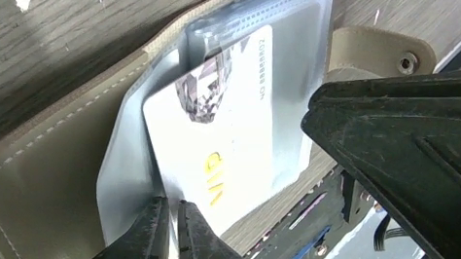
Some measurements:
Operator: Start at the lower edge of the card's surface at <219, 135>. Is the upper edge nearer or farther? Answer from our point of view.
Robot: nearer
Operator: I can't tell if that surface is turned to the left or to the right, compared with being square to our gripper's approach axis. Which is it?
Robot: right
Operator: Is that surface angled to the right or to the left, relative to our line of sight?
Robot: right
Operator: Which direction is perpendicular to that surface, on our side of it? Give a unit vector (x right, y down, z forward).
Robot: x=0.70, y=0.42, z=-0.58
